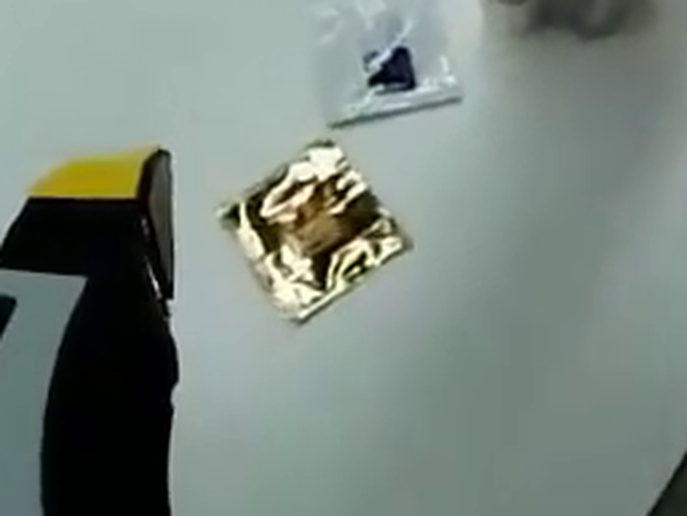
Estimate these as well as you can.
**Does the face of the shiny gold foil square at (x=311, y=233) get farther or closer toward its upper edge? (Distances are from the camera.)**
Farther.

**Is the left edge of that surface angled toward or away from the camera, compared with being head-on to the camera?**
Away.

